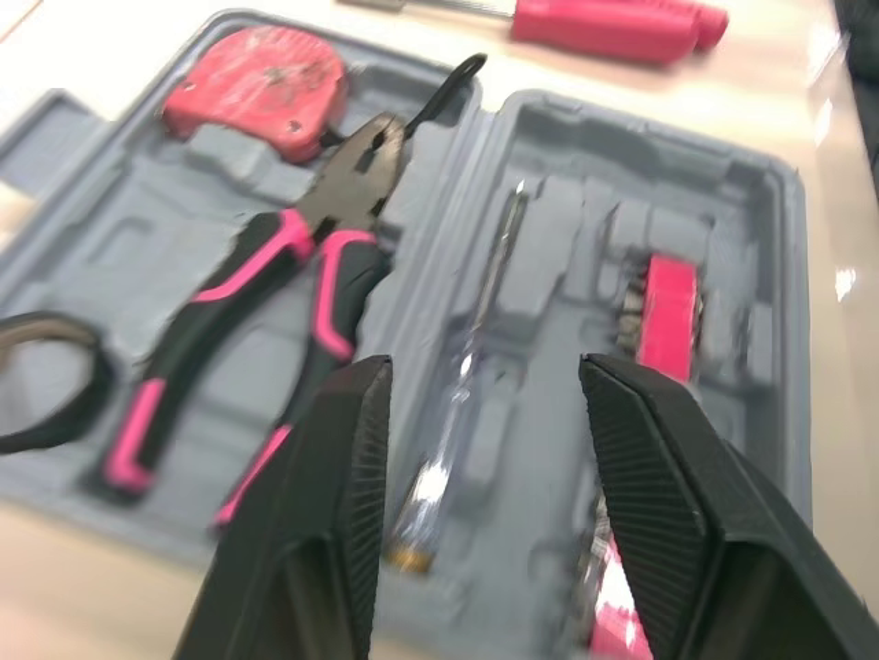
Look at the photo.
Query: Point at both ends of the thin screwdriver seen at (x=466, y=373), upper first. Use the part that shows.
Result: (x=521, y=181) and (x=408, y=572)
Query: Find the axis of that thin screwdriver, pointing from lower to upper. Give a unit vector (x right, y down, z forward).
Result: [0.28, -0.85, 0.44]
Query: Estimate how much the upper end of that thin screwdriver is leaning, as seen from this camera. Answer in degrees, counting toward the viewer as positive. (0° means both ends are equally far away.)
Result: -26
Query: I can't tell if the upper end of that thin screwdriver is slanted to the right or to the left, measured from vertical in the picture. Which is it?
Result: To the right
